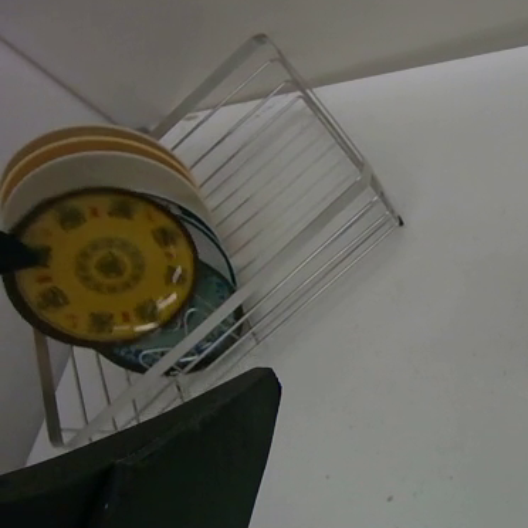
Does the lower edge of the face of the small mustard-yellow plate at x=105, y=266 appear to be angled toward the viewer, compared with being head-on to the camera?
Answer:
No.
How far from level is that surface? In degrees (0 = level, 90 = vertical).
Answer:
64°.
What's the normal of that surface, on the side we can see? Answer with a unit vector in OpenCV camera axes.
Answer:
[0.15, 0.21, -0.97]
